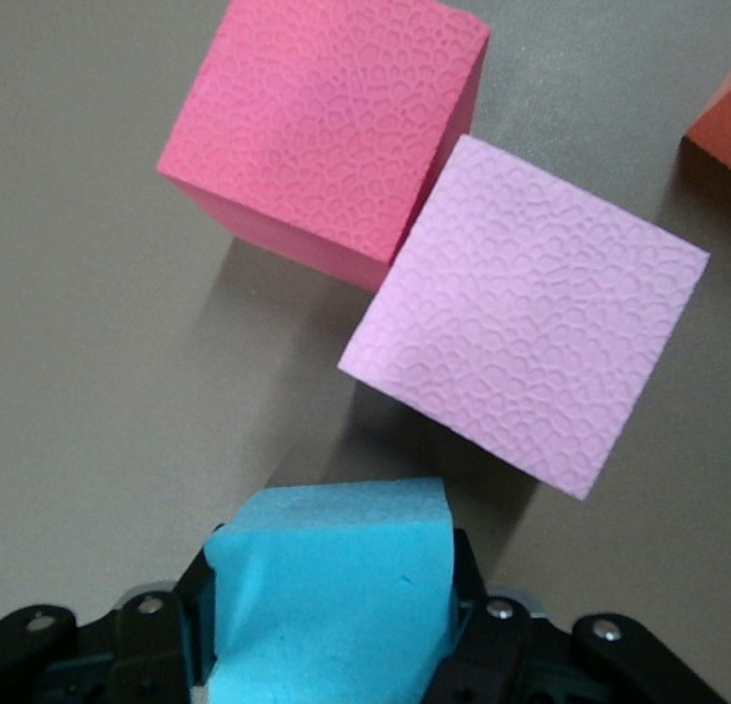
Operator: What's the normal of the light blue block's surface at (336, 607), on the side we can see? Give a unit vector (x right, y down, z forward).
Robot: [-0.09, -0.12, -0.99]
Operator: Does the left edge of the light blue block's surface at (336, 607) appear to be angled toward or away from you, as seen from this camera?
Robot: away
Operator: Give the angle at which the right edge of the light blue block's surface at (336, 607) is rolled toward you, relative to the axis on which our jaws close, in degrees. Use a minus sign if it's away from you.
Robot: 4
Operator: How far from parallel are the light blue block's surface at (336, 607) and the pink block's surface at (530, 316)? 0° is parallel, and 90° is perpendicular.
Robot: 4°
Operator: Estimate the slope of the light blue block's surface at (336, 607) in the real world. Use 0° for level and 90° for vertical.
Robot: 4°
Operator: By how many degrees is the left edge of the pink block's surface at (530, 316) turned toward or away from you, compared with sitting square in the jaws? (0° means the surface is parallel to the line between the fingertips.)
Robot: away by 3°
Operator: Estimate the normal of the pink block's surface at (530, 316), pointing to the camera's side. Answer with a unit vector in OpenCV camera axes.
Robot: [-0.07, -0.05, -1.00]
